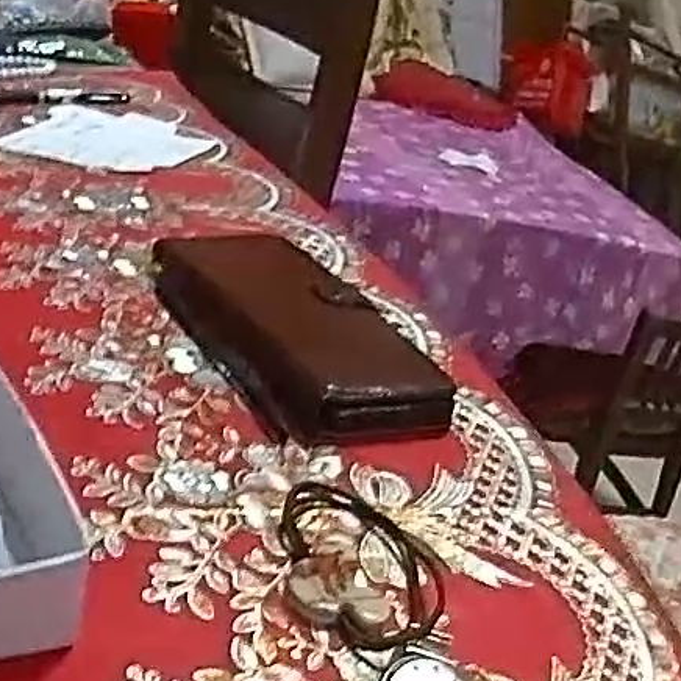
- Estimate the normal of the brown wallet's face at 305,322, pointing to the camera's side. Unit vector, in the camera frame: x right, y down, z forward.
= x=0.19, y=-0.89, z=-0.41
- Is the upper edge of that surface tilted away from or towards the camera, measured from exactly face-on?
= Away from the camera.
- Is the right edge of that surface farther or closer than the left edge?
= Farther.
